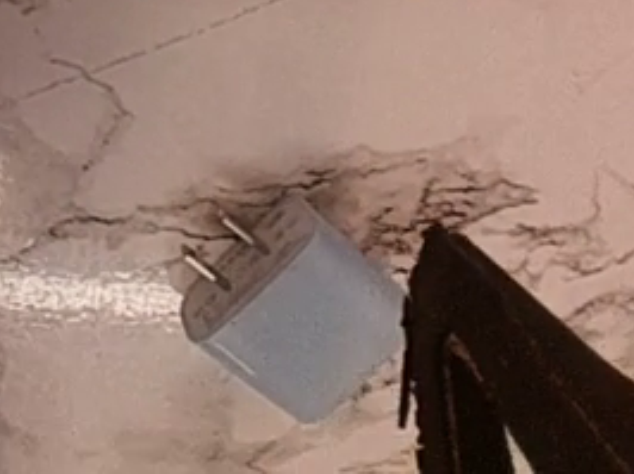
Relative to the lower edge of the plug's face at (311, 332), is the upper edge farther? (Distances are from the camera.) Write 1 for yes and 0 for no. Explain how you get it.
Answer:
Normal (right, down, forward): x=0.33, y=0.39, z=-0.86
Result: 0
